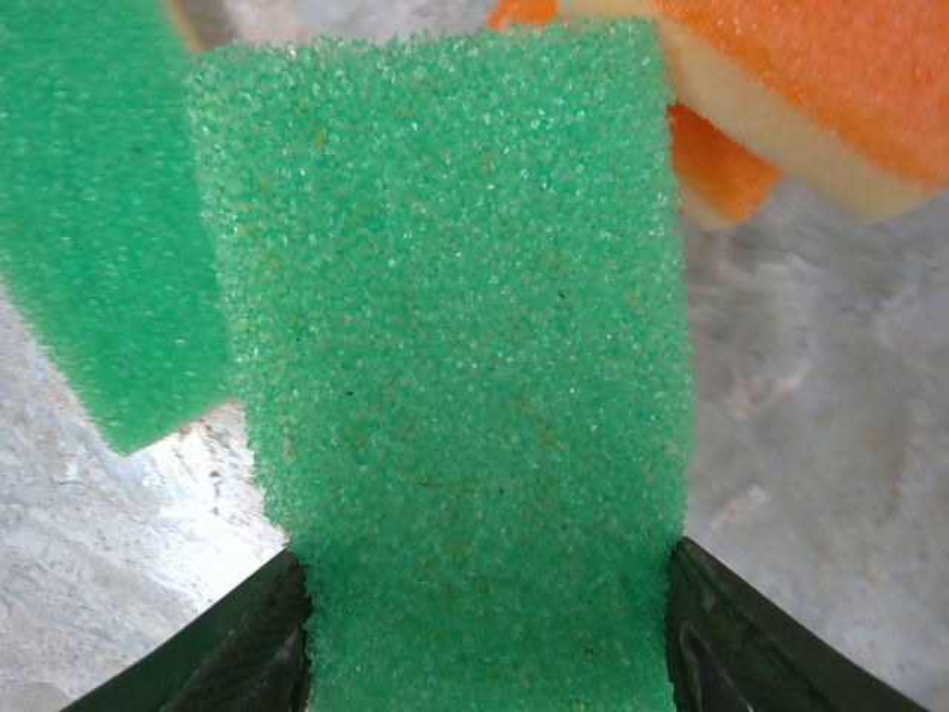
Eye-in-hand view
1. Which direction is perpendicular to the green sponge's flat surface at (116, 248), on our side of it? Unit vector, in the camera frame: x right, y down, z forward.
(0.15, 0.10, -0.98)
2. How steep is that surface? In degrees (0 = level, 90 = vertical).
6°.
